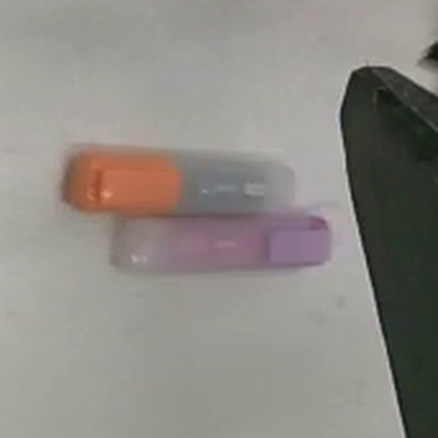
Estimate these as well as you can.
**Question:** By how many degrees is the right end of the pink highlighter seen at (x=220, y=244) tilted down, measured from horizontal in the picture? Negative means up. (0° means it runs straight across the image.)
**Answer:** -2

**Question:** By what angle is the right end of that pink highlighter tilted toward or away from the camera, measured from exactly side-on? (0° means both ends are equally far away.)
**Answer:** 37 degrees away

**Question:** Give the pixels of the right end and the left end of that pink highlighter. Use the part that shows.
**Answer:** (x=330, y=239) and (x=113, y=248)

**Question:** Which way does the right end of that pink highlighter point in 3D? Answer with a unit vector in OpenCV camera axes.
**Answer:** [0.80, -0.03, 0.60]

